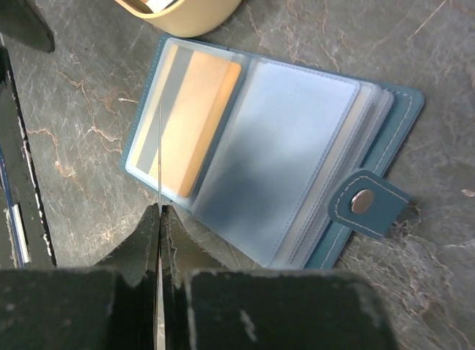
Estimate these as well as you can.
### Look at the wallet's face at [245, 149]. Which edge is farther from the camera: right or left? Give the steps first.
Normal (right, down, forward): x=-0.48, y=-0.04, z=-0.88
Result: The left edge.

